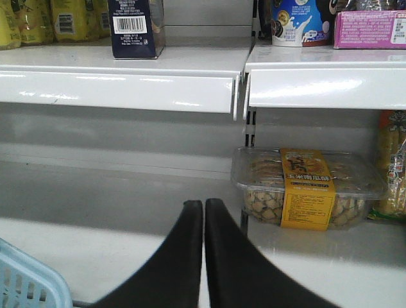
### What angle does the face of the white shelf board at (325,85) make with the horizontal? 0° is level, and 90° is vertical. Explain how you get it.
Normal (right, down, forward): x=-0.18, y=0.08, z=-0.98
Up: x=-0.03, y=-0.90, z=-0.43
Result: 69 degrees

